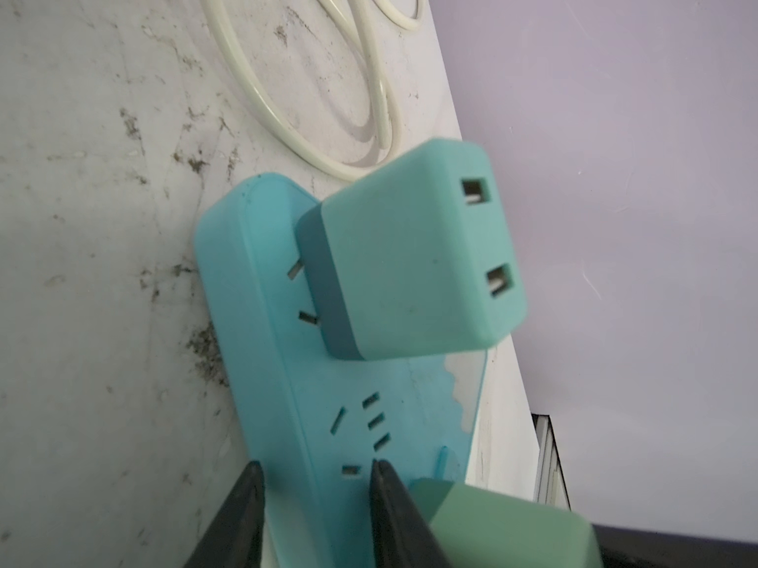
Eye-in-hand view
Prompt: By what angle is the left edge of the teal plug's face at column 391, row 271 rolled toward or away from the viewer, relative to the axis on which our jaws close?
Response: 41 deg away

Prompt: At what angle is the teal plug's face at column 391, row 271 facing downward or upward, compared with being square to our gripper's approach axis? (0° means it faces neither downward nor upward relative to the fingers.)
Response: 10 deg up

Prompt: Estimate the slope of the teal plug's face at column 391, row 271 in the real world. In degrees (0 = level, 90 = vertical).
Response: 88 deg

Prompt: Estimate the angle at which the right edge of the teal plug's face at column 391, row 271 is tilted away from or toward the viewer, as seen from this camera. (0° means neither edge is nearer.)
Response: 30 deg toward

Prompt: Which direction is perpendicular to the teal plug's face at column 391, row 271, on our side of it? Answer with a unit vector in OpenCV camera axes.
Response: (-0.52, 0.20, -0.83)

